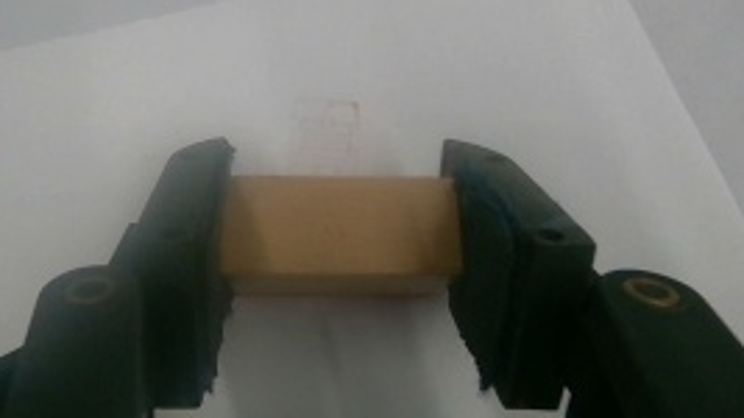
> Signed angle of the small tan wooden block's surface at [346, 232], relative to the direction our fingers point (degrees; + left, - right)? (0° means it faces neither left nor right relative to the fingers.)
-1
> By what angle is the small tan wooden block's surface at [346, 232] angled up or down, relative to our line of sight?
up by 16°
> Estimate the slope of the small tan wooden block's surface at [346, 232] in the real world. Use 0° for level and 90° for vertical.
3°
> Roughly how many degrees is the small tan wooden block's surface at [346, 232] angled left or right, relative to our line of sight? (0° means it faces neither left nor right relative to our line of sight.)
right by 7°
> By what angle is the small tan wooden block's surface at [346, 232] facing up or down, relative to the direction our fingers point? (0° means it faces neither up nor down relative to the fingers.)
up by 39°
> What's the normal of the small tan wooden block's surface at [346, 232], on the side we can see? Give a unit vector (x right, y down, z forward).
(0.16, -0.31, -0.94)
